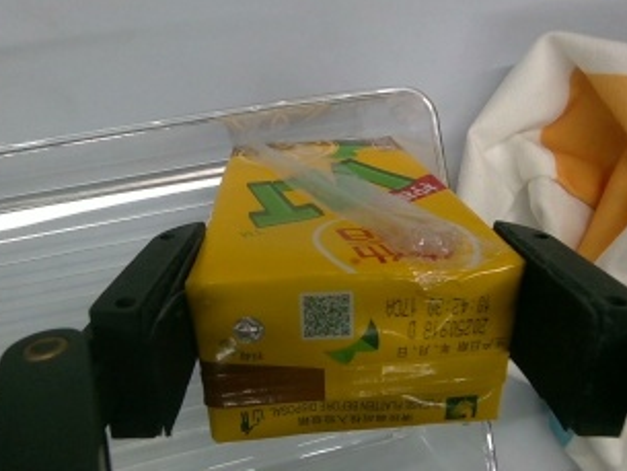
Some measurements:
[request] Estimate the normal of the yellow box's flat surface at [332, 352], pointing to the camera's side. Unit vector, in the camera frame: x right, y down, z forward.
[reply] (0.05, 0.34, -0.94)
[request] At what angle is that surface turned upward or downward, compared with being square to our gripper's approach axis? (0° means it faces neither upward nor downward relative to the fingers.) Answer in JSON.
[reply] {"direction": "down", "degrees": 1}
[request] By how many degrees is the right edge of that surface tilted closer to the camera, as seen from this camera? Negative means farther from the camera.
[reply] -6
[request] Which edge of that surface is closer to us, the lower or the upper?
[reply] the upper edge
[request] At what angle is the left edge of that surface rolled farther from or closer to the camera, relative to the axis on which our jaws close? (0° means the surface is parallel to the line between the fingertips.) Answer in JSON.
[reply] {"direction": "closer", "degrees": 2}
